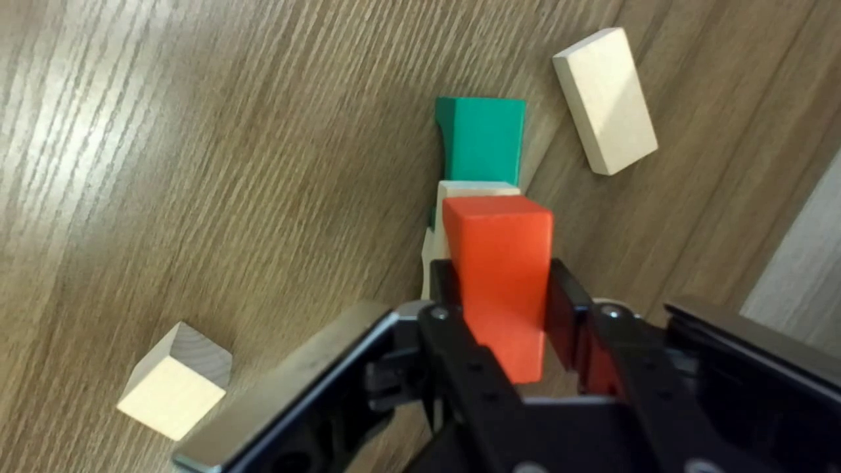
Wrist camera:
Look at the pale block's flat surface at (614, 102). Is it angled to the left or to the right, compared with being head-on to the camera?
right
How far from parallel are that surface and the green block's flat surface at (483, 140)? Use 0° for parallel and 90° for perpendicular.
3°
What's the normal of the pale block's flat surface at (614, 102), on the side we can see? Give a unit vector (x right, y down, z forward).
x=0.20, y=0.30, z=-0.93
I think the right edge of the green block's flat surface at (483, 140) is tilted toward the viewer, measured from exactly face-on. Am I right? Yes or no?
no
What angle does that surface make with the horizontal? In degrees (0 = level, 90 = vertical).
3°
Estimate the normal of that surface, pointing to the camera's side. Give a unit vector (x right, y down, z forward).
x=0.17, y=0.26, z=-0.95
